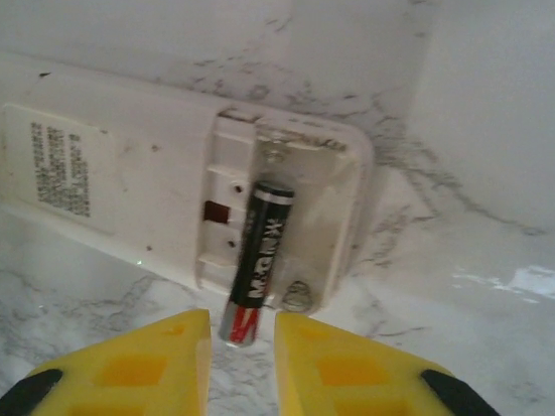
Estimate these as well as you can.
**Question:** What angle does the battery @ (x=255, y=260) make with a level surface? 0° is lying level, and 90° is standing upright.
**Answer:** 6 deg.

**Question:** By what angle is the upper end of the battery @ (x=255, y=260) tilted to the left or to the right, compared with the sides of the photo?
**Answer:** Right by 13 deg.

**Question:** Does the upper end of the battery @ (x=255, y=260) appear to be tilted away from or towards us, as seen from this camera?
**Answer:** Towards.

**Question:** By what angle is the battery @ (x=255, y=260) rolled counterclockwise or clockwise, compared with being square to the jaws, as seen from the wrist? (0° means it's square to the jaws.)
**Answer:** CW by 11 deg.

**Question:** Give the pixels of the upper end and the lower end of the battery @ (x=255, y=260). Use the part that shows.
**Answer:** (x=273, y=180) and (x=236, y=346)

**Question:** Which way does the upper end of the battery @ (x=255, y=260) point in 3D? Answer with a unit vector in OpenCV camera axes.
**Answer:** (0.21, -0.92, -0.34)

